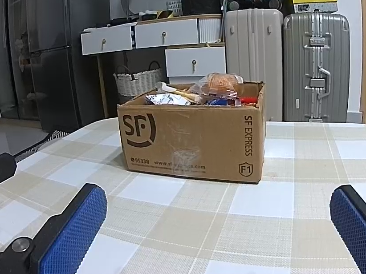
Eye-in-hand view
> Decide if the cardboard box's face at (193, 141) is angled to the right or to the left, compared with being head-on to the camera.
to the left
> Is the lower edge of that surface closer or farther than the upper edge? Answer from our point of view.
farther
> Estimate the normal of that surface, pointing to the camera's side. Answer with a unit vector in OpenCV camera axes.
[-0.38, 0.34, -0.86]
